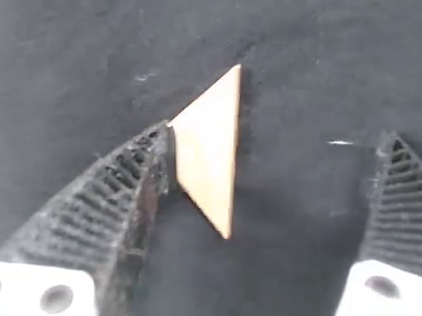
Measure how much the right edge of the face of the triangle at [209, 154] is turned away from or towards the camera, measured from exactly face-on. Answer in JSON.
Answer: {"direction": "towards", "degrees": 9}
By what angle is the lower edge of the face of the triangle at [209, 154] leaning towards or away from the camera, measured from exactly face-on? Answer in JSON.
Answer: {"direction": "away", "degrees": 10}
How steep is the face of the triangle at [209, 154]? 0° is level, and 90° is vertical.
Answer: 3 degrees
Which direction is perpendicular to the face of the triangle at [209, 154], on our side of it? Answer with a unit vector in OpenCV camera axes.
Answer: x=-0.15, y=0.17, z=-0.97
